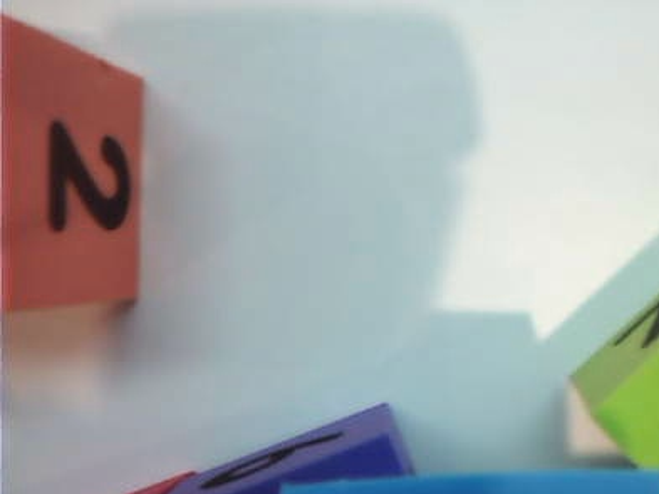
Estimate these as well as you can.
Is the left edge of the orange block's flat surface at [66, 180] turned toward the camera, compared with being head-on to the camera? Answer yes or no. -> yes
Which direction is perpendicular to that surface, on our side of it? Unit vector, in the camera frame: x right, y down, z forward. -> [0.97, 0.09, -0.23]
